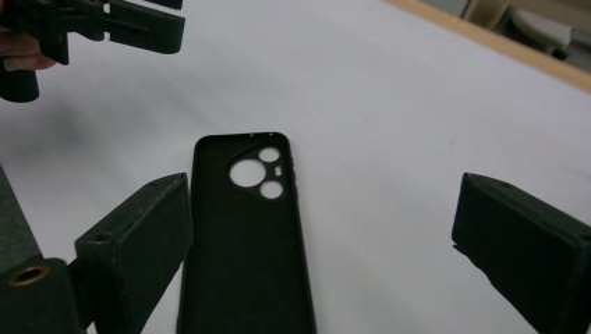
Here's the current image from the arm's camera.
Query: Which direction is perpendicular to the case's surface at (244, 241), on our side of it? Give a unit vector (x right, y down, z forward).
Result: x=0.06, y=-0.62, z=-0.79
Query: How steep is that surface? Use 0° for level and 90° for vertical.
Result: 0 degrees
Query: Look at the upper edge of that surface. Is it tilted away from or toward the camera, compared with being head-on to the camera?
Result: away
